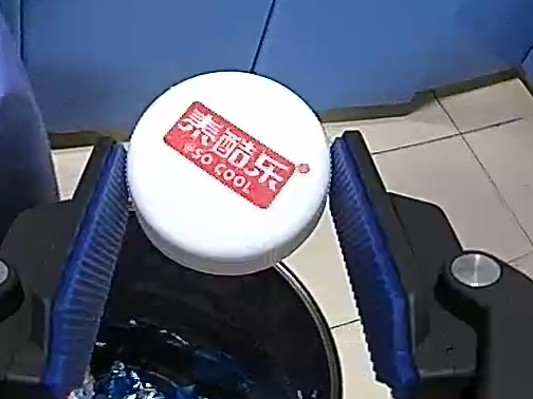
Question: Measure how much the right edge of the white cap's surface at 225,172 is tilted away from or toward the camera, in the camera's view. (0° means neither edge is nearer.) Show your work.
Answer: Normal (right, down, forward): x=0.07, y=-0.22, z=-0.97
Result: 1 degree away

